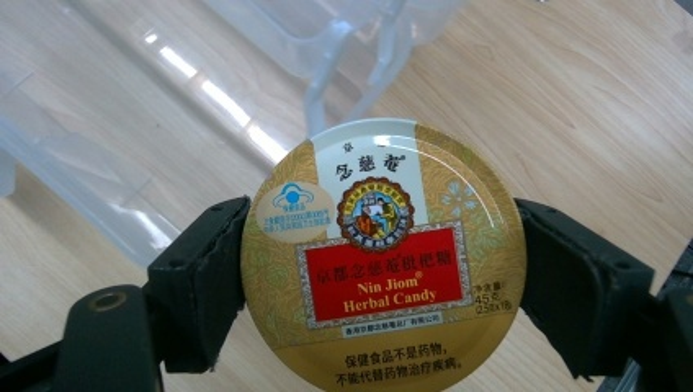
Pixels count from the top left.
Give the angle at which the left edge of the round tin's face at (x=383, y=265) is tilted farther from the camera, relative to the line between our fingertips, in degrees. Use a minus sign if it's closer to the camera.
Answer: 0
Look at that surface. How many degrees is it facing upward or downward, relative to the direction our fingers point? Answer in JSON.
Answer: {"direction": "up", "degrees": 17}
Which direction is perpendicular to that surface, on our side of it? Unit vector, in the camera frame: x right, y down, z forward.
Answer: x=0.00, y=0.02, z=-1.00
